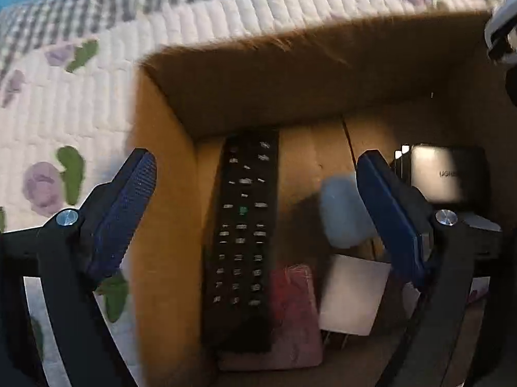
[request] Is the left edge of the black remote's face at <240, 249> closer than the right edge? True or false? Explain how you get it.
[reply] Normal (right, down, forward): [-0.20, -0.33, -0.92]
Result: False
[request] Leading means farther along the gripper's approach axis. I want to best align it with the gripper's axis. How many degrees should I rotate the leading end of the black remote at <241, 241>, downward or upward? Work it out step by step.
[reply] Ends: upper <253, 128>; lower <230, 351>
Axis, lower to upper (right, down, forward): [0.08, -0.94, 0.32]
Fingers: [-0.02, -0.61, 0.79]
Result: Turn it downward by 34°
